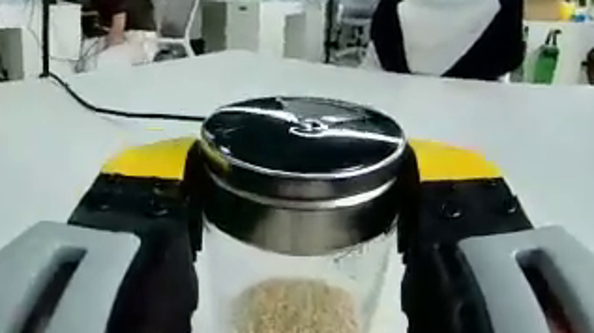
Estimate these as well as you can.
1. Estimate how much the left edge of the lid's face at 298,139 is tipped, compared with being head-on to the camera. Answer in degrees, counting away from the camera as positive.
-4
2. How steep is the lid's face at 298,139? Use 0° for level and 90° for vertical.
10°
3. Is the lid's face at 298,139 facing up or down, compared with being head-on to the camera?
up
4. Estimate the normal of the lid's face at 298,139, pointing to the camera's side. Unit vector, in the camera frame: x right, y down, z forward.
[0.04, -0.81, -0.59]
